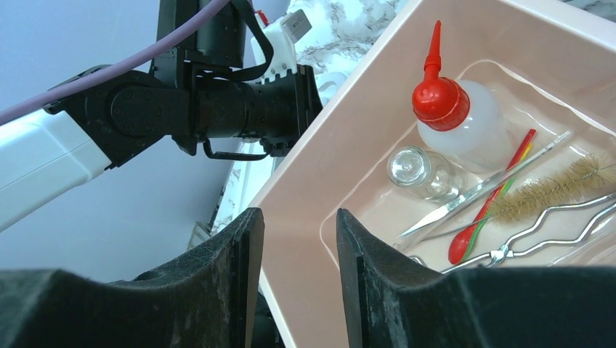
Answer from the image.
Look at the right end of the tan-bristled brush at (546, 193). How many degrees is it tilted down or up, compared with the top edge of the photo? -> 23° up
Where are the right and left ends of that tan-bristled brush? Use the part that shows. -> (615, 163) and (489, 217)
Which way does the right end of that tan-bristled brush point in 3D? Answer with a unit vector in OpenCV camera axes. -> x=0.69, y=-0.50, z=-0.53
